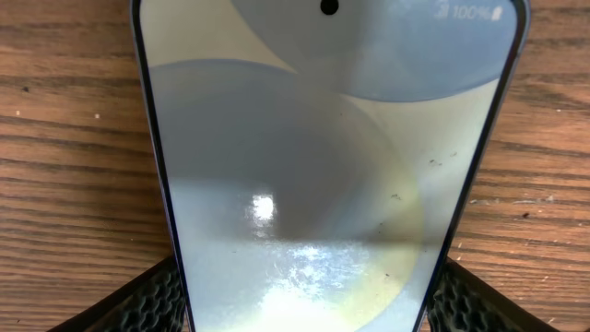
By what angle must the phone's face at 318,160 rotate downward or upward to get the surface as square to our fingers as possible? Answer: 0 degrees.
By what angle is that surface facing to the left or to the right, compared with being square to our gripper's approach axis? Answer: To the left by 2 degrees.
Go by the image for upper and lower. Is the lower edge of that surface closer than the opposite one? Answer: No.
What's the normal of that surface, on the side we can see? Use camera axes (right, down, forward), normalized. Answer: x=-0.03, y=0.44, z=-0.90
